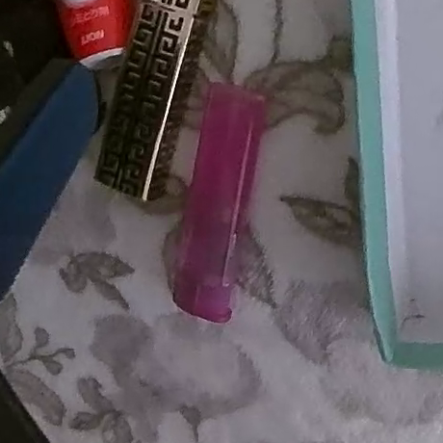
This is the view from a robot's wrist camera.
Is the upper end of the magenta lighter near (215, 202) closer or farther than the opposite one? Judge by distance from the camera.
closer

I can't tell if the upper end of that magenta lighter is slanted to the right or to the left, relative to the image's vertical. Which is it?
right

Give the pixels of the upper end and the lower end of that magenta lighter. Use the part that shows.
(240, 85) and (192, 318)

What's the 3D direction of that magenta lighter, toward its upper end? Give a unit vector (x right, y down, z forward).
x=0.20, y=-0.93, z=-0.30

